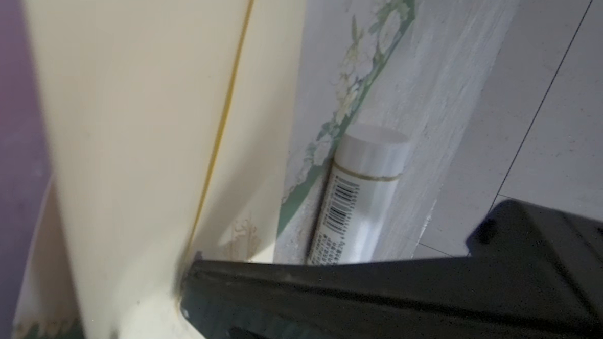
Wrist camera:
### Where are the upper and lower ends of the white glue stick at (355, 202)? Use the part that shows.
(382, 127) and (330, 274)

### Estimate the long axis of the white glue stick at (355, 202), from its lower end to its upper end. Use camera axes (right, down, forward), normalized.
x=0.21, y=-0.88, z=-0.42

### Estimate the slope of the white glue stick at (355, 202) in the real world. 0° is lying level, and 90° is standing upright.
2°

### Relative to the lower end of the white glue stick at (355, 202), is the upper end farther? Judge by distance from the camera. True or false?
False

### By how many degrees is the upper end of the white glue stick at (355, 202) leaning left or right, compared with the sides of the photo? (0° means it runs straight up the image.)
19° right

